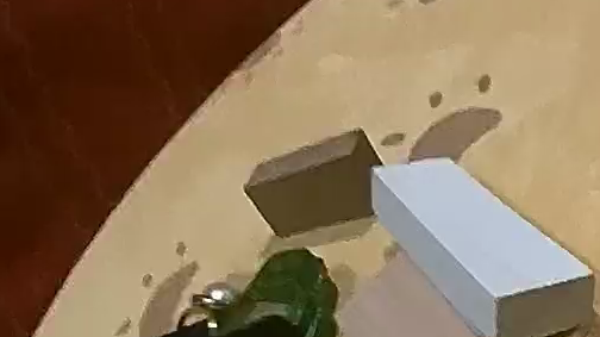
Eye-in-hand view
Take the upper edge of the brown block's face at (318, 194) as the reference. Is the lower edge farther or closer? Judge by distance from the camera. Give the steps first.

Normal (right, down, forward): [-0.44, 0.61, -0.66]
Result: Farther.

